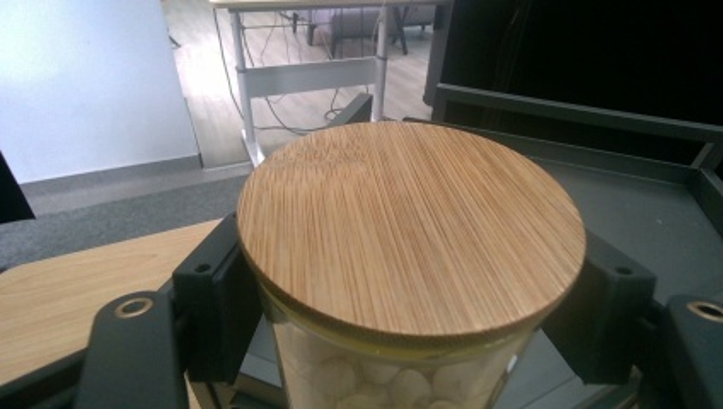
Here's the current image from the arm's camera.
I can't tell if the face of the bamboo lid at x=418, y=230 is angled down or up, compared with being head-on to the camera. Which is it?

up

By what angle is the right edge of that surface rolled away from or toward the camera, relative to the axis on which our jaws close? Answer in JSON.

{"direction": "away", "degrees": 2}

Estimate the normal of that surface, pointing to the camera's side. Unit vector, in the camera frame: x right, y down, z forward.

x=0.04, y=-0.76, z=-0.65

